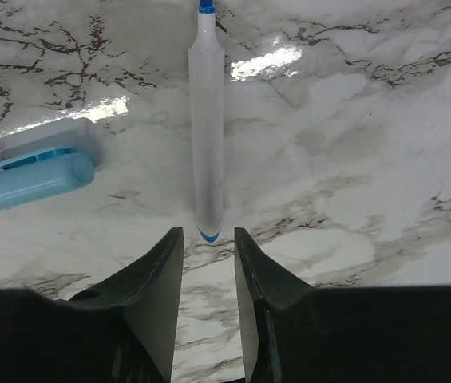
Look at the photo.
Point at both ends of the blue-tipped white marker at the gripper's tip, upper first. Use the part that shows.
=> x=204, y=0 and x=209, y=242
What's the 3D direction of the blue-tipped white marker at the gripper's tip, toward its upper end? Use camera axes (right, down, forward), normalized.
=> (0.02, -0.79, -0.61)
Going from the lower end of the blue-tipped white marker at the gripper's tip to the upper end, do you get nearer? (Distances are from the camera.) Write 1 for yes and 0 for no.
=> 1
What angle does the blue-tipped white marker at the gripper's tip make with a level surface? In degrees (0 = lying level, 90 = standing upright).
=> 1°
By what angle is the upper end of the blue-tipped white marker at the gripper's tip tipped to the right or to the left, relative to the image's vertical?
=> 1° left
